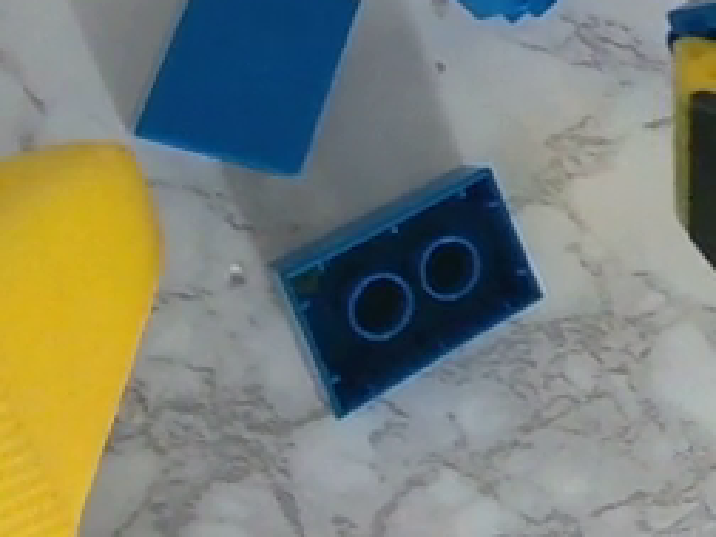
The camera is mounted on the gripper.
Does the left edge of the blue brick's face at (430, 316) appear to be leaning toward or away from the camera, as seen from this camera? Toward the camera
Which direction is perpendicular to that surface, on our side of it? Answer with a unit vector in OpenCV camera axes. [0.17, 0.07, -0.98]
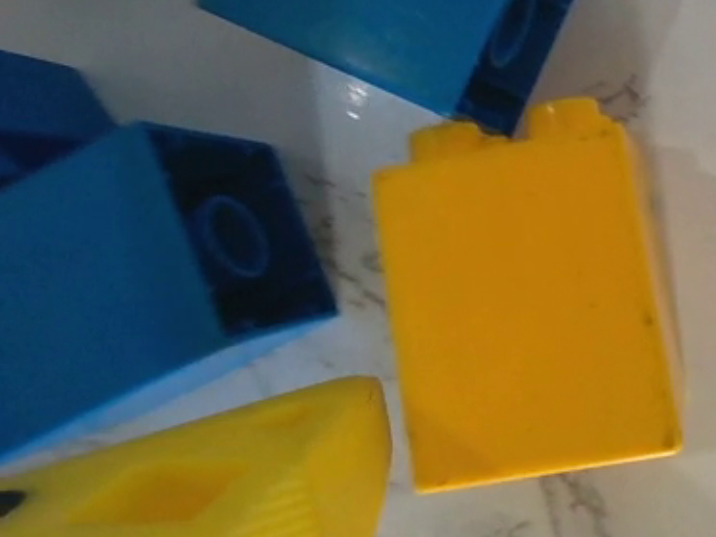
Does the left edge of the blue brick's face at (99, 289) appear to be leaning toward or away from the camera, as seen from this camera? Away from the camera
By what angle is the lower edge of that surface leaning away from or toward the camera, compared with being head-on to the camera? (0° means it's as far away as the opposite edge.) Away from the camera by 3°
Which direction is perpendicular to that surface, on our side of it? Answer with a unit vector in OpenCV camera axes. [-0.40, 0.04, -0.92]
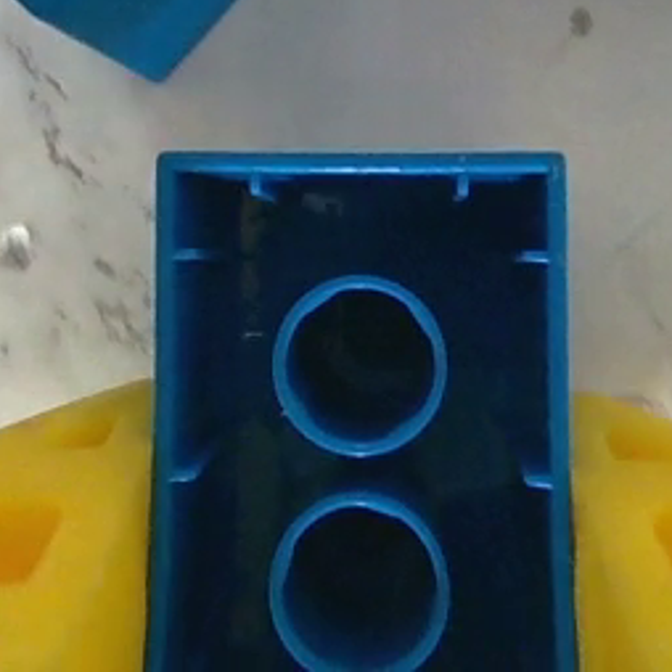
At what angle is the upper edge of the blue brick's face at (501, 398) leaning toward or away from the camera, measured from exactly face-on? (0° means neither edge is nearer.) Toward the camera by 6°
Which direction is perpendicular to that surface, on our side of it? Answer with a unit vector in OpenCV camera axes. [-0.18, 0.04, -0.98]
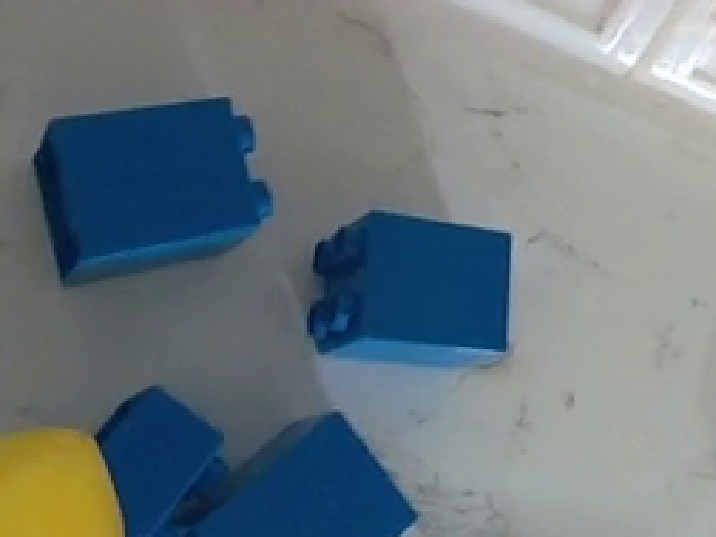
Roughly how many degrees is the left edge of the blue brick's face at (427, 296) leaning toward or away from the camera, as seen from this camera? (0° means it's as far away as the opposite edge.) Toward the camera by 24°
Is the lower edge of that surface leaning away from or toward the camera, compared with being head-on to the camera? Toward the camera
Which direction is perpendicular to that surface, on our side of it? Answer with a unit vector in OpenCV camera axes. [0.34, -0.19, -0.92]
